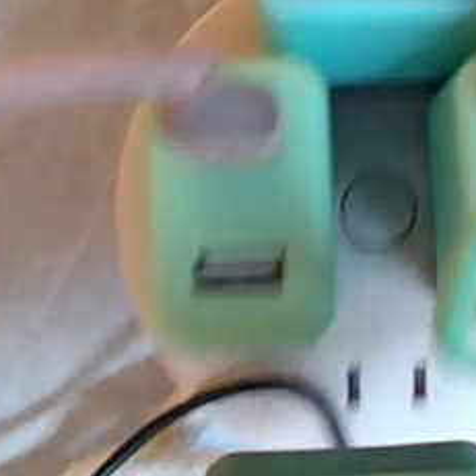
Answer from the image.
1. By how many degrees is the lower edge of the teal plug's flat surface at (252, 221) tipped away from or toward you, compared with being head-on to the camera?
Away by 1°.
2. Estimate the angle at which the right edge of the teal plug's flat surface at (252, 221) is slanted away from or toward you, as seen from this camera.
Toward by 3°.
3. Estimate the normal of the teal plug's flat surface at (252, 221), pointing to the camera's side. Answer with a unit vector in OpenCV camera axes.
[-0.06, 0.04, -1.00]
